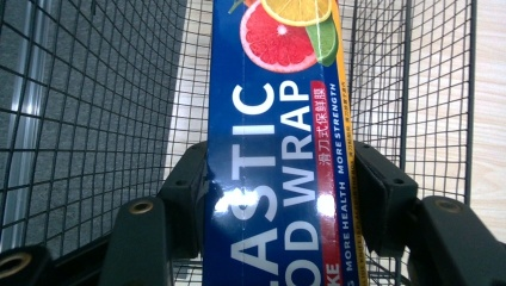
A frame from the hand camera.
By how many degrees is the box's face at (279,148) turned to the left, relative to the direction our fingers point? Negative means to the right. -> 0
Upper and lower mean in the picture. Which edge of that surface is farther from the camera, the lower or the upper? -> upper
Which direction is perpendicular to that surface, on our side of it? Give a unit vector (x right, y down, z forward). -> (-0.01, -0.22, -0.98)
